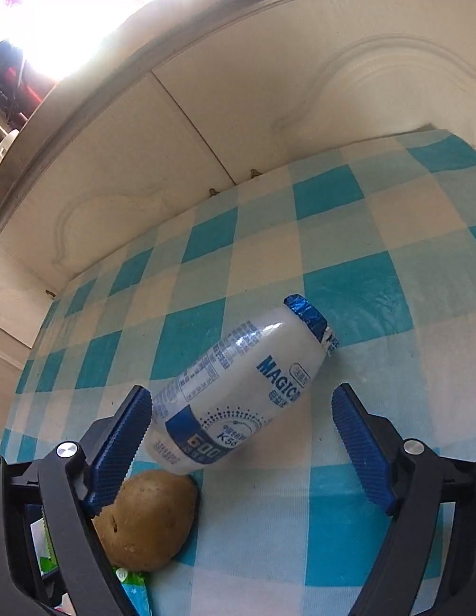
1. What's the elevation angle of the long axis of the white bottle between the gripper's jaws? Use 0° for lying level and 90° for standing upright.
2 degrees
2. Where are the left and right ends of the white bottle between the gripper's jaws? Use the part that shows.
(153, 458) and (320, 313)
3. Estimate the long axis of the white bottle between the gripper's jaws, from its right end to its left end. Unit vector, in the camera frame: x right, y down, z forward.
(-0.74, 0.66, -0.06)
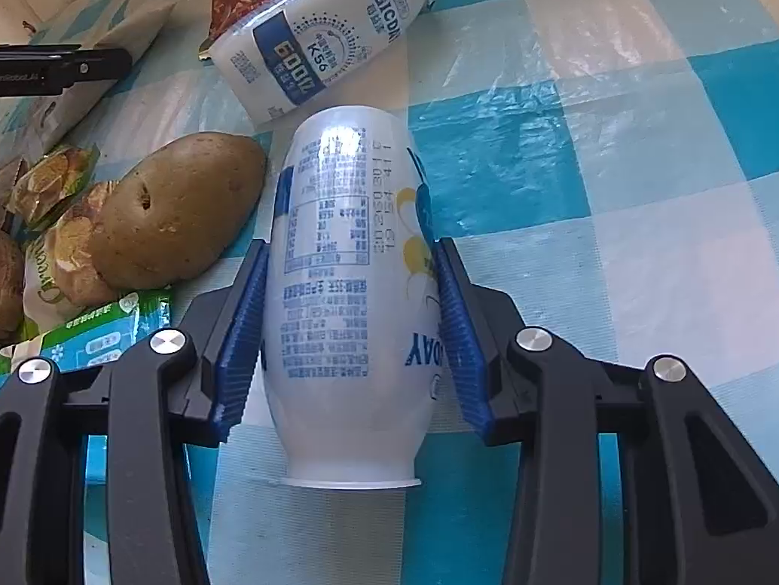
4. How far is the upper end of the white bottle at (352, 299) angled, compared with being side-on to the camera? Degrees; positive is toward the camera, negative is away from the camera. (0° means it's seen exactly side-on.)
-15
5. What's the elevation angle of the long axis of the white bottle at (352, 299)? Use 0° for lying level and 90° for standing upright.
8 degrees
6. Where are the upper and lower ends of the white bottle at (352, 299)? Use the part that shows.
(344, 105) and (361, 490)
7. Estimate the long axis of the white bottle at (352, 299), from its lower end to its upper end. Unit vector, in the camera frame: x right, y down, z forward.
(-0.07, -0.97, 0.22)
